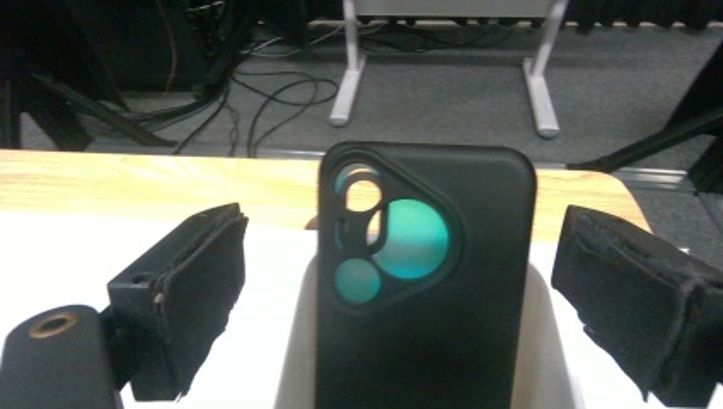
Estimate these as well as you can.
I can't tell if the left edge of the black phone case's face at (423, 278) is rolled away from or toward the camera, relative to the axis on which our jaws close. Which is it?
Away from the camera
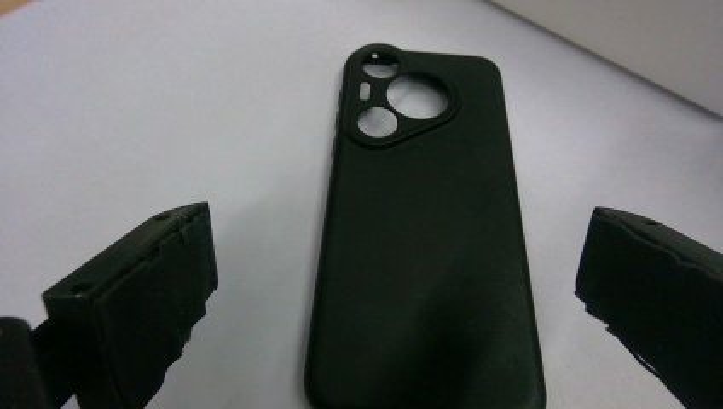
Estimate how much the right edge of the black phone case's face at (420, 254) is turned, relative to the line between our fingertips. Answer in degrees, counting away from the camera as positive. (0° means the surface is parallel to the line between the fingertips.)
2
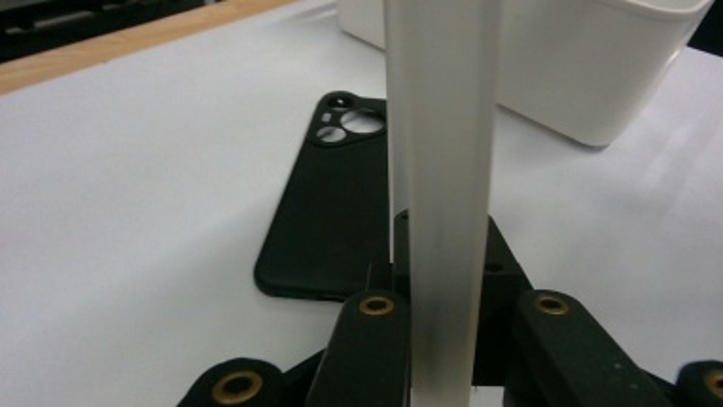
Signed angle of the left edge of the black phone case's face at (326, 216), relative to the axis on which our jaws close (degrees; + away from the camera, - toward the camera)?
-4
